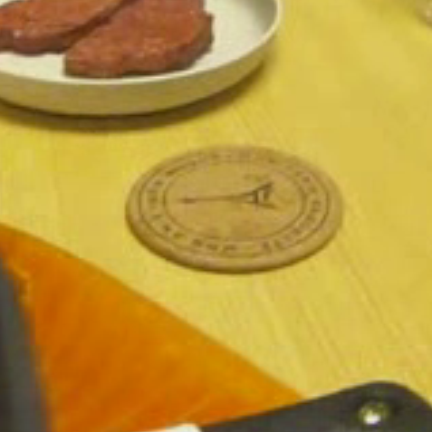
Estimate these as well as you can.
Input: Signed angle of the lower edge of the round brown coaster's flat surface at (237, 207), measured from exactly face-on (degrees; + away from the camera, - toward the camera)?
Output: -50
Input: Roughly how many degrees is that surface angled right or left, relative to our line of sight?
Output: right by 8°
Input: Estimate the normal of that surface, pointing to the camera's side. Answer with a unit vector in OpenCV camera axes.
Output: [0.08, -0.75, -0.65]
